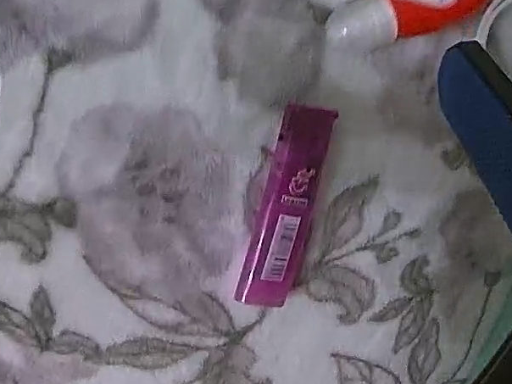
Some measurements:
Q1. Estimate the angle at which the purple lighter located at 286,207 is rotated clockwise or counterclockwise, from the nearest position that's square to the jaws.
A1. Clockwise by 17 deg

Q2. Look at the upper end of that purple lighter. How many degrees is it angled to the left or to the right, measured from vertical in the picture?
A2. To the right by 15 deg

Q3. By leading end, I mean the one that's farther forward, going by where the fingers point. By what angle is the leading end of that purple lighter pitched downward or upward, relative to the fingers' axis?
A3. Upward by 52 deg

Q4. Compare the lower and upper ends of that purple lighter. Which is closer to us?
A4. The upper end

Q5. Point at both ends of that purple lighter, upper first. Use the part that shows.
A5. 310,106 and 259,305

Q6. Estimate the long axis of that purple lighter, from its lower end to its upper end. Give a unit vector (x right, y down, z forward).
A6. [0.22, -0.96, -0.15]

